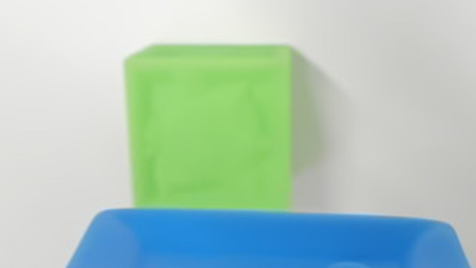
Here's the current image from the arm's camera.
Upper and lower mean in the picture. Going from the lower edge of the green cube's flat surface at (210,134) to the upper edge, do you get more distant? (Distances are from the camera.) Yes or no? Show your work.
Normal (right, down, forward): (-0.03, 0.20, -0.98)
Result: no
